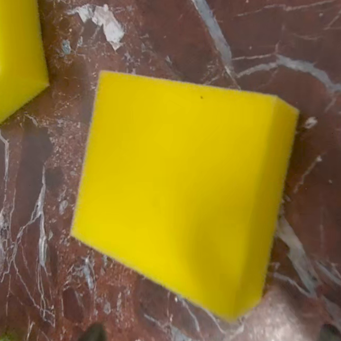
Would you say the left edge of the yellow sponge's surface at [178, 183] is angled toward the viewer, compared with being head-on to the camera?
nope
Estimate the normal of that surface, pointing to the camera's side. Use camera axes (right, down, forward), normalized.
x=-0.61, y=-0.03, z=-0.79
